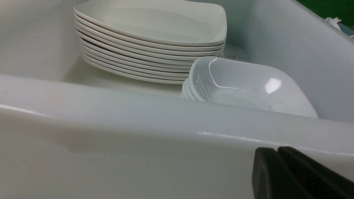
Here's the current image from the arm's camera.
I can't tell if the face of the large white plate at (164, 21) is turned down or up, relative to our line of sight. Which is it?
up
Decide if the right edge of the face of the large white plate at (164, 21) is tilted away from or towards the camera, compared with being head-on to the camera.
away from the camera
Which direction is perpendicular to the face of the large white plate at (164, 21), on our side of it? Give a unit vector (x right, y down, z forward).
x=0.14, y=-0.77, z=-0.62
